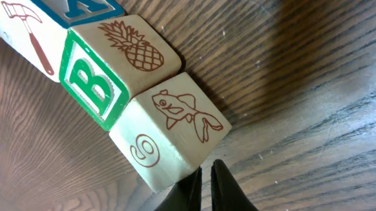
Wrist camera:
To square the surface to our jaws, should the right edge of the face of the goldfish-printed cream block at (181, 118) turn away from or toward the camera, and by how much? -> turn it 33° toward the camera
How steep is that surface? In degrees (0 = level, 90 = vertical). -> 86°
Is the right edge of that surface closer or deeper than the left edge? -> deeper
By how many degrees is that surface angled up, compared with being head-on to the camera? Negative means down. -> 27
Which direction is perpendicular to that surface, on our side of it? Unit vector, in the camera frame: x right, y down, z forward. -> [0.49, -0.45, -0.75]
